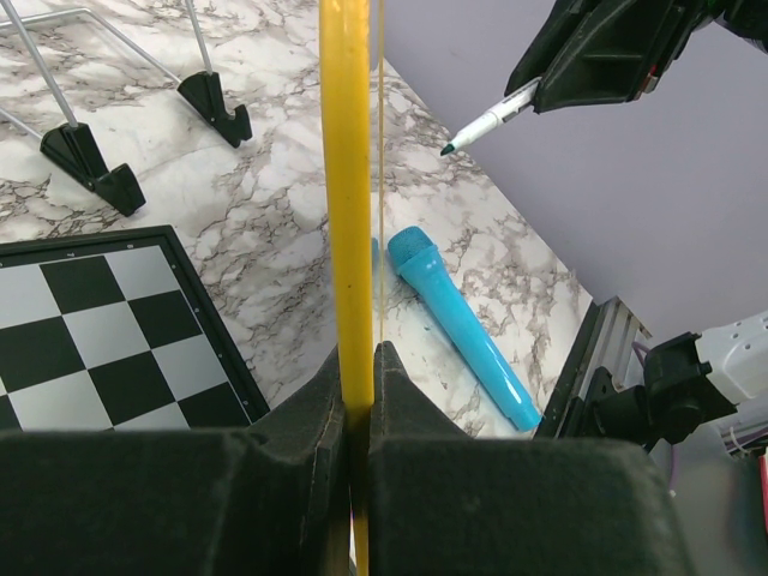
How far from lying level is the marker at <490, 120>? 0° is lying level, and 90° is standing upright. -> 32 degrees
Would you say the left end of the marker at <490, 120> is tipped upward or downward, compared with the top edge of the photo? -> downward
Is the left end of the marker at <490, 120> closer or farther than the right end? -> closer
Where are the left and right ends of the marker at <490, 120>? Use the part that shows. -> <440, 154> and <543, 83>
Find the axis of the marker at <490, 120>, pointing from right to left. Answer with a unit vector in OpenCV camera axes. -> x=-0.75, y=0.58, z=-0.32
